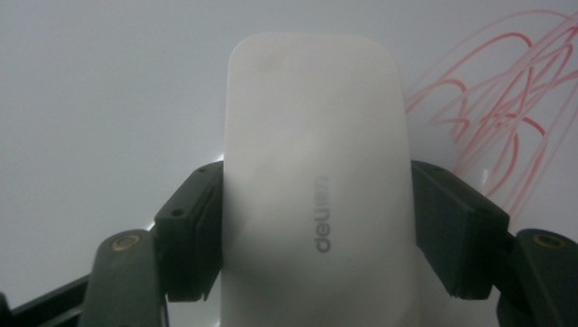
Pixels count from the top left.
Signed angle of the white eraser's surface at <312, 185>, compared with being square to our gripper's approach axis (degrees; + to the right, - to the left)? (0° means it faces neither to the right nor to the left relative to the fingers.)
2
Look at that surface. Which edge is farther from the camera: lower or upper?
upper
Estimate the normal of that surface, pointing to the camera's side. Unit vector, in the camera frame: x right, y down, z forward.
(0.03, -0.22, -0.97)
